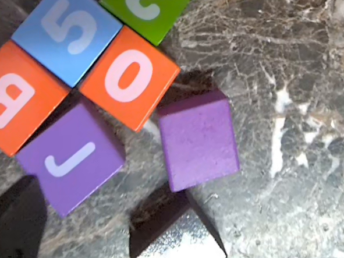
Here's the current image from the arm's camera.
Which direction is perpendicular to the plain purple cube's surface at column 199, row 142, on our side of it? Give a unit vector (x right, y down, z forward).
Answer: [0.13, 0.30, -0.95]
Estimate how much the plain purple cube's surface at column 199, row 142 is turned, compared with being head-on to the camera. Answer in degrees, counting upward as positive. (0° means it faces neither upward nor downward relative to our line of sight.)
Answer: -19
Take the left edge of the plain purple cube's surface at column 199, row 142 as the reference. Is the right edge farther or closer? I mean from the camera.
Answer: Farther
